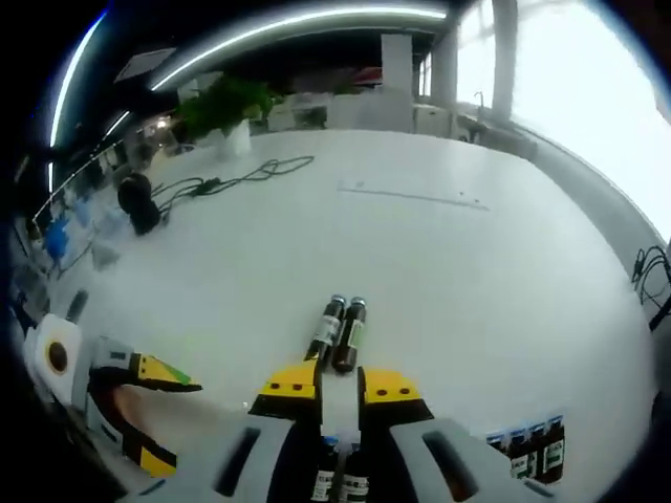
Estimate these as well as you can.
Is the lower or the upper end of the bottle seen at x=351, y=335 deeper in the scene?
the upper end

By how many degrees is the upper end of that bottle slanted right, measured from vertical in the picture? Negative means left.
14

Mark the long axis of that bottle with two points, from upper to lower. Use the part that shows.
x=360, y=298 and x=341, y=373

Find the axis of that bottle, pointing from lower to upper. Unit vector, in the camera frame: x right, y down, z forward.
x=0.26, y=-0.68, z=0.69

